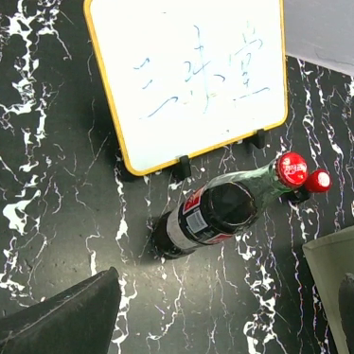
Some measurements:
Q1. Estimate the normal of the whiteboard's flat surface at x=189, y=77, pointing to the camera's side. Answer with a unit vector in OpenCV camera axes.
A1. x=0.52, y=0.21, z=-0.83

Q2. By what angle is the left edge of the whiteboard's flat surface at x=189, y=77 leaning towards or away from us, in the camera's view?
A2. towards by 33°

